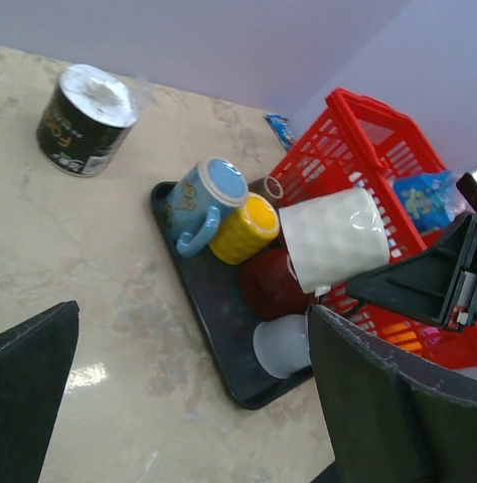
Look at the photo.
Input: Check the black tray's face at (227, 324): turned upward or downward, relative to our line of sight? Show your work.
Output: Normal (right, down, forward): x=0.63, y=-0.48, z=-0.61
Result: Up
